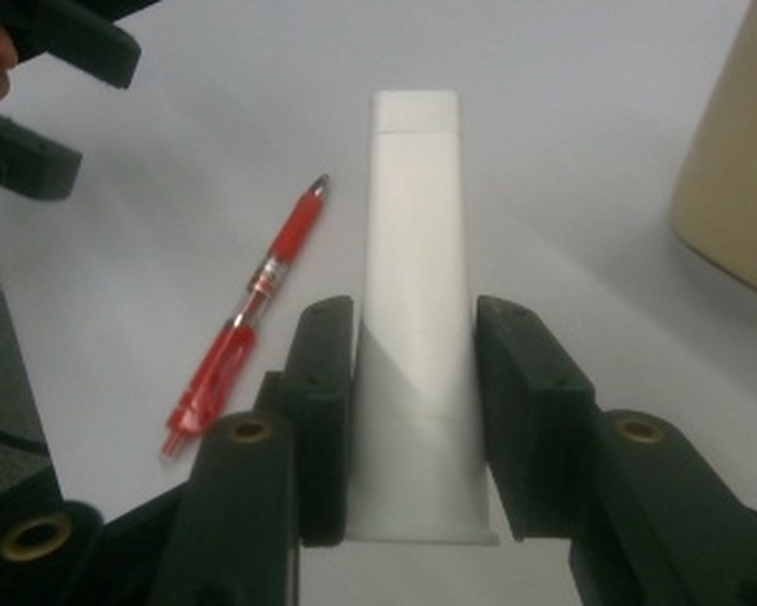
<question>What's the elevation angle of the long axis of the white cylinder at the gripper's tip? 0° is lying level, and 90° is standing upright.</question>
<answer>10 degrees</answer>
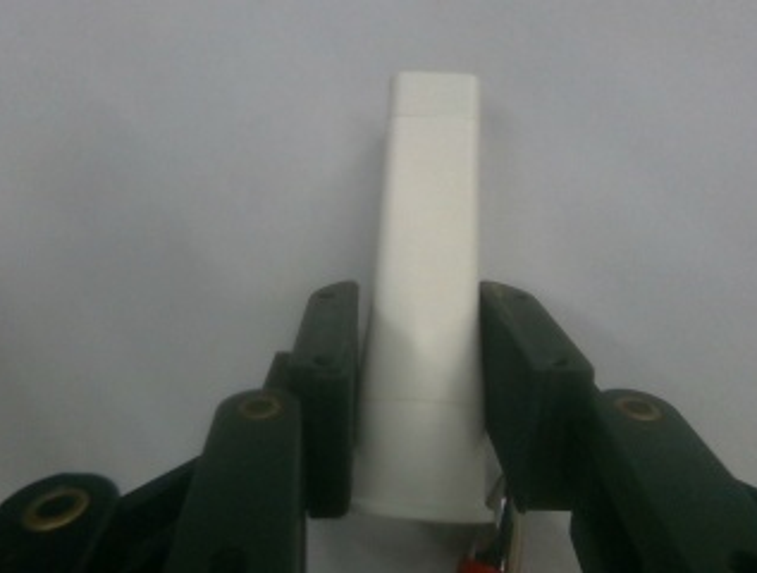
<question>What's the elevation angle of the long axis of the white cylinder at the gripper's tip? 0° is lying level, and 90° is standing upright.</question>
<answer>2 degrees</answer>
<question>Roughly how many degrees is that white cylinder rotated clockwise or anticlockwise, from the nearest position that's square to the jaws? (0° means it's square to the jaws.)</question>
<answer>5 degrees clockwise</answer>
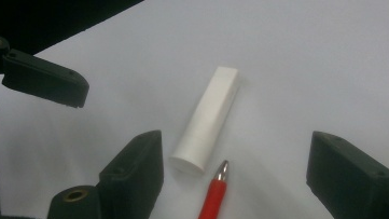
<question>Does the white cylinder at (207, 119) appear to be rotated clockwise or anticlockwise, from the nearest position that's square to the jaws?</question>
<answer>clockwise</answer>
